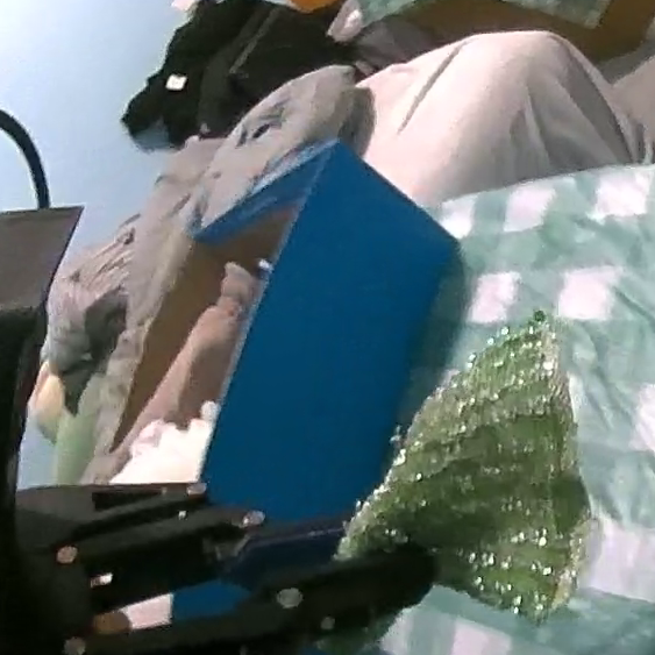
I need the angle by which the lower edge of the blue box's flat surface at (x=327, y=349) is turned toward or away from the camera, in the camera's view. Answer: toward by 6 deg
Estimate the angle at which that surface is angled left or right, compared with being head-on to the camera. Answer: right by 33 deg
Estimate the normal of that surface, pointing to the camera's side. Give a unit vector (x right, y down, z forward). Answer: (0.55, -0.11, -0.83)
